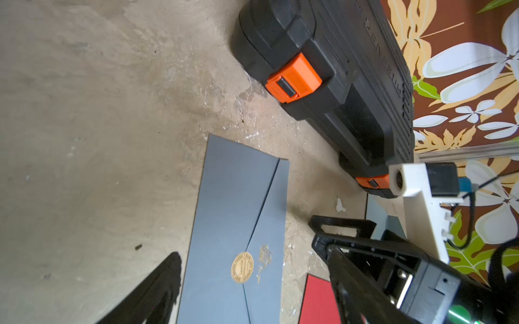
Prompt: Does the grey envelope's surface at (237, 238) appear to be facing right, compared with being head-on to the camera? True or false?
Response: True

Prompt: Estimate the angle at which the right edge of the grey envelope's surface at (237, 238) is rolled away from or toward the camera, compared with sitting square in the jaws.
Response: Away by 37 deg

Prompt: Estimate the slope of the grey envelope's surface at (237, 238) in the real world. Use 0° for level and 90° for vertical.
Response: 0 deg

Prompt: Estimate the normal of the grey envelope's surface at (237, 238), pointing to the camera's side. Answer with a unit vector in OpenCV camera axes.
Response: [0.61, -0.13, -0.78]

